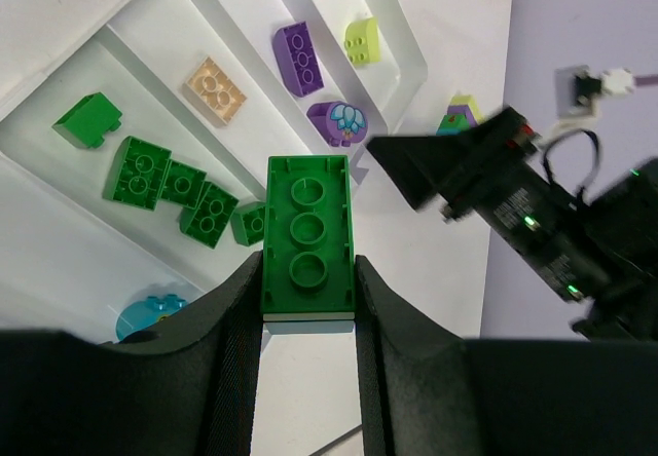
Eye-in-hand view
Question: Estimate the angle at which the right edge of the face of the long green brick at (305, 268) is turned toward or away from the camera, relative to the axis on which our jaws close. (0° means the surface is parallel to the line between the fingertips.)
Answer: 2 deg away from the camera

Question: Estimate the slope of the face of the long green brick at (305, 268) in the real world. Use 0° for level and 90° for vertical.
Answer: 60 deg

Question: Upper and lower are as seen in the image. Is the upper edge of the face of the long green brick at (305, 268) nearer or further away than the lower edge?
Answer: Further away

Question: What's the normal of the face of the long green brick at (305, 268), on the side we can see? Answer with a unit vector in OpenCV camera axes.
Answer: [0.04, -0.58, -0.81]

